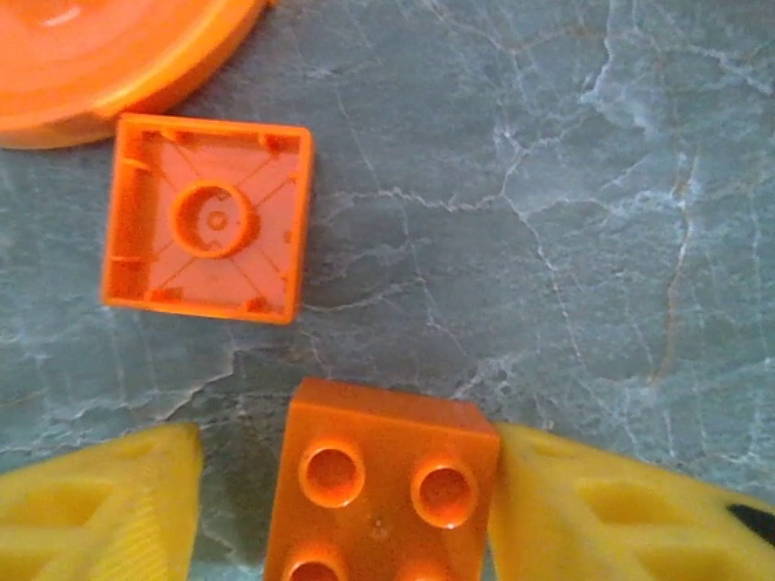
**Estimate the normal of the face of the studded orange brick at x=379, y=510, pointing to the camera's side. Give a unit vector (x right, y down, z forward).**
(0.02, -0.01, -1.00)

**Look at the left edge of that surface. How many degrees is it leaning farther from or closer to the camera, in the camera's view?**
0 degrees.

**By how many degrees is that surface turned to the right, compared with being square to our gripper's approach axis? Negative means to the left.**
-4

